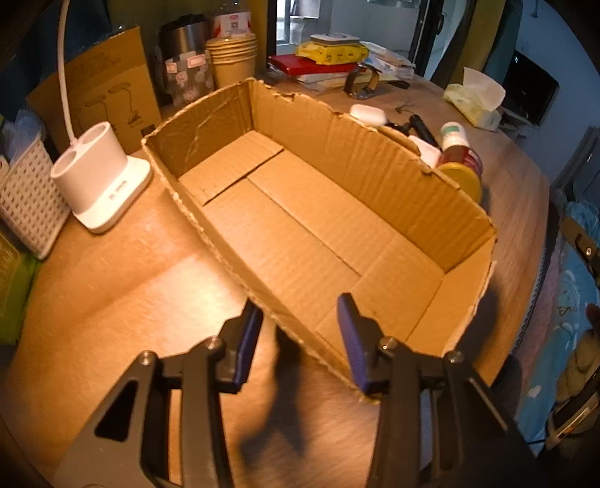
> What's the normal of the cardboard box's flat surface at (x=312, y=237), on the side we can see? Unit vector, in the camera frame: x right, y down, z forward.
[0.04, -0.45, -0.89]
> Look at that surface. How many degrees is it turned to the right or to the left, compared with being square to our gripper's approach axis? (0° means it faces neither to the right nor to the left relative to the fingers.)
1 deg right
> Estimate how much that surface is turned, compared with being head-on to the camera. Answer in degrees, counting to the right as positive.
5
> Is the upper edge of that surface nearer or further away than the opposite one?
further away
